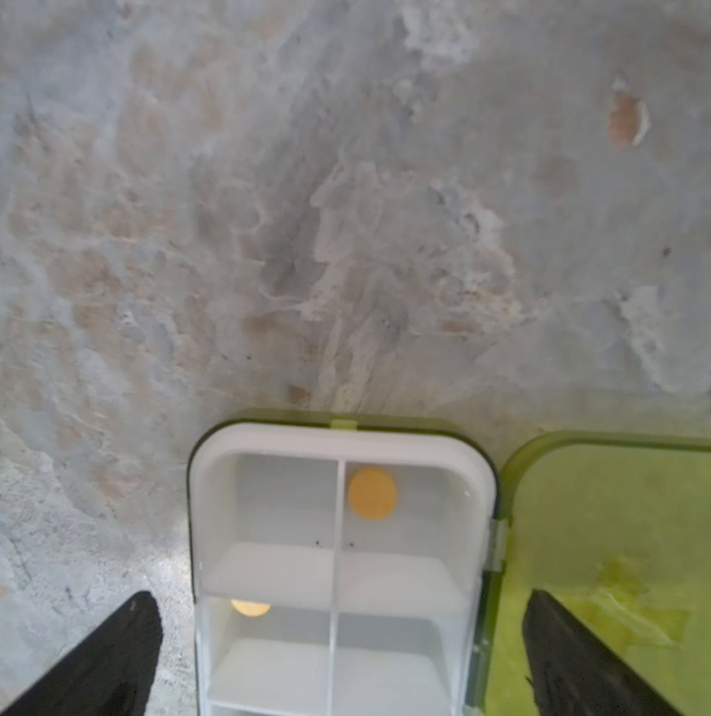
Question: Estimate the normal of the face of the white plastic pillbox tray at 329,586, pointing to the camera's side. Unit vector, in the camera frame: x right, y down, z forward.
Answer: [-0.01, 0.18, -0.98]

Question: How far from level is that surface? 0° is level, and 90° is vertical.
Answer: 1°

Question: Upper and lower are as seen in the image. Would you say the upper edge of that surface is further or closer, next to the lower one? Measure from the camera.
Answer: closer

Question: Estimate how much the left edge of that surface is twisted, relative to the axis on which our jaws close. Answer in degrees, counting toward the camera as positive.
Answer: -3

